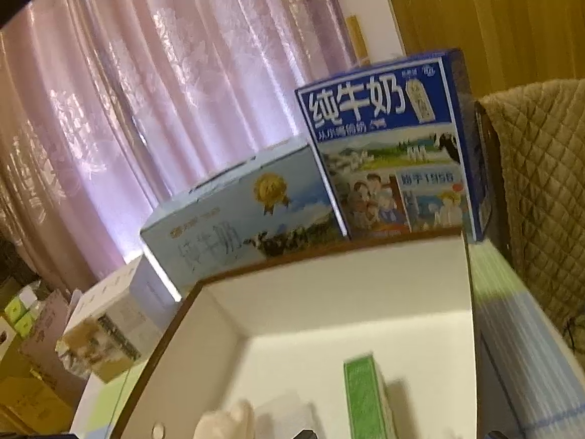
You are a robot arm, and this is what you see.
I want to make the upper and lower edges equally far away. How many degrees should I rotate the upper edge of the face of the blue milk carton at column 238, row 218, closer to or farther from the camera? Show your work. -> Normal (right, down, forward): (0.07, 0.37, -0.93)
Result: Turn it 21 deg farther from the camera
